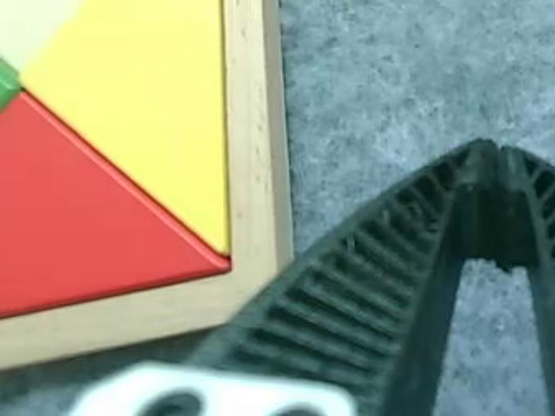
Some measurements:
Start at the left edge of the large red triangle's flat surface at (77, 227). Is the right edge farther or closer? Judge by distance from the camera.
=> closer
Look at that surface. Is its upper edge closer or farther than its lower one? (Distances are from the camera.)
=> farther
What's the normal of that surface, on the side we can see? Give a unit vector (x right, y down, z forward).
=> x=-0.46, y=-0.11, z=-0.88
